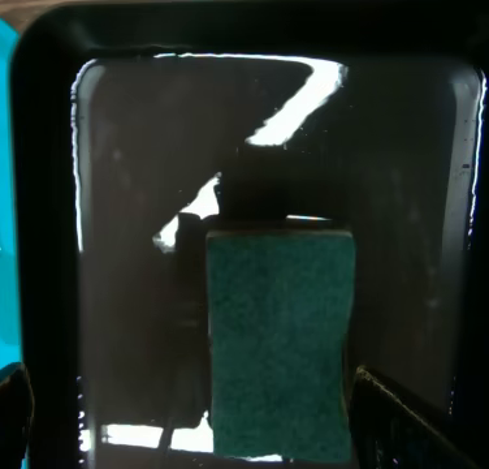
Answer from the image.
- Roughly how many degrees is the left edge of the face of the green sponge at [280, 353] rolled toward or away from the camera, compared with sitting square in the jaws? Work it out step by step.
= Normal (right, down, forward): x=0.02, y=0.12, z=-0.99
Line between the fingertips: x=0.99, y=0.01, z=0.13
Result: 6 degrees away from the camera
